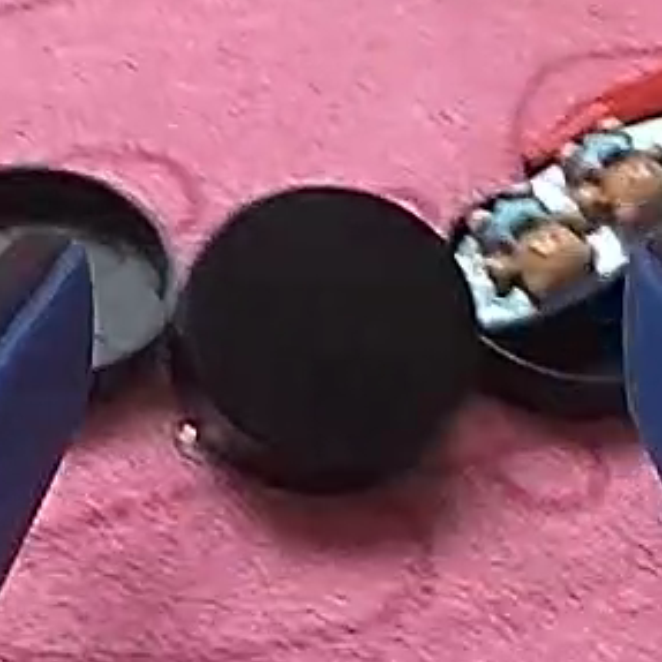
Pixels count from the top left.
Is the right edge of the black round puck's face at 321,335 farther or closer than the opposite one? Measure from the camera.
farther

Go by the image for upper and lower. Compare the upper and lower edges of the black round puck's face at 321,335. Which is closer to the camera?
lower

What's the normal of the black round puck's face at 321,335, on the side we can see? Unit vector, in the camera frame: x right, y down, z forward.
x=0.22, y=-0.35, z=-0.91

